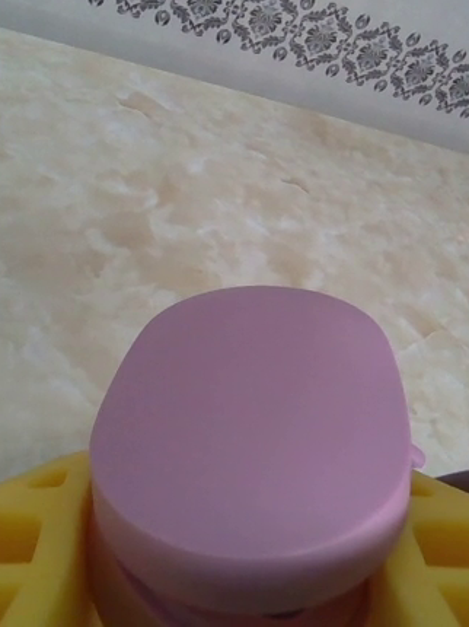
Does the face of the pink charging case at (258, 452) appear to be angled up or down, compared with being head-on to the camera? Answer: up
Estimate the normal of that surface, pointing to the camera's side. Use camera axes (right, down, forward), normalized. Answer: x=-0.01, y=-0.80, z=-0.60
